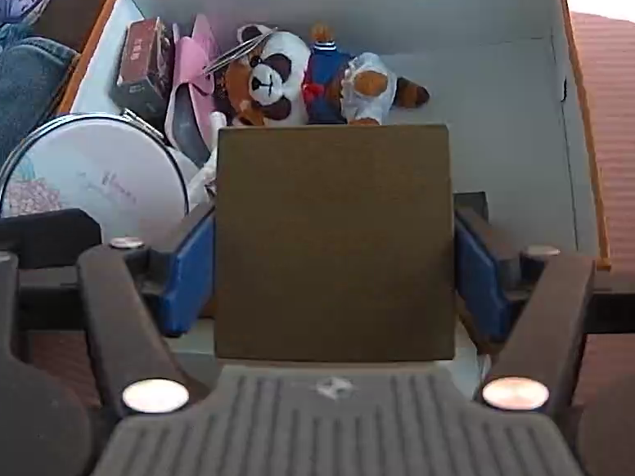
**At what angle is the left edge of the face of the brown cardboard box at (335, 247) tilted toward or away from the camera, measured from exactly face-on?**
away from the camera by 5 deg

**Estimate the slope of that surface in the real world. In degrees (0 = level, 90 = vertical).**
27 deg

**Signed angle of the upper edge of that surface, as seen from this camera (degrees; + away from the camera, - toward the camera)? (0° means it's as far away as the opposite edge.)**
-1

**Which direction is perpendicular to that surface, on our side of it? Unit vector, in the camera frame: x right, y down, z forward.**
[-0.11, 0.01, -0.99]

